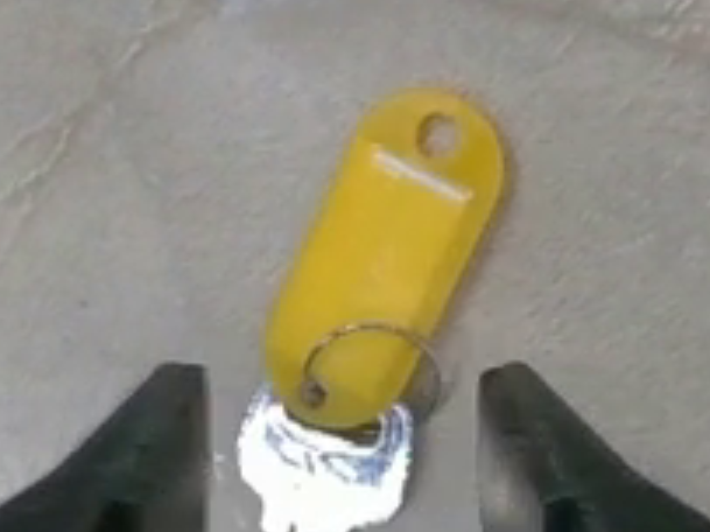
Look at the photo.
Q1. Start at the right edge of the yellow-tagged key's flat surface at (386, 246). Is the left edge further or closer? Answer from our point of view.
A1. Further.

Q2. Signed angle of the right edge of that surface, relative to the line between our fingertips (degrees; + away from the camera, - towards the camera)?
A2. -15

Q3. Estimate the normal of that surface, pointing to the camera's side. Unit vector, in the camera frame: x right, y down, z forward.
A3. (-0.27, -0.03, -0.96)

